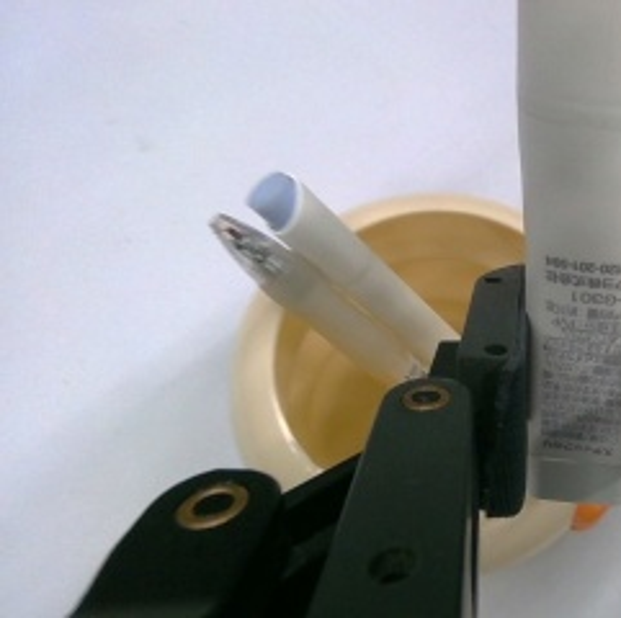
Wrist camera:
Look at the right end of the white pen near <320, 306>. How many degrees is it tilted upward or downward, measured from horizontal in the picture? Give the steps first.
Ends: right <415, 384>; left <213, 219>
Result: 39 deg downward.
